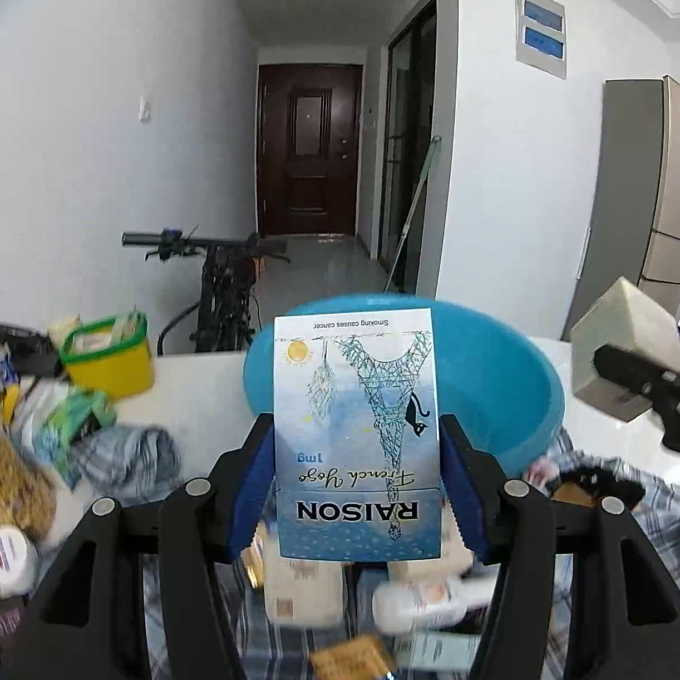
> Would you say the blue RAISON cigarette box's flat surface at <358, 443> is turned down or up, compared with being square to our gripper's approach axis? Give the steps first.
Normal (right, down, forward): x=-0.14, y=-0.23, z=-0.96
Fingers: x=0.04, y=-0.29, z=0.96
Result: up
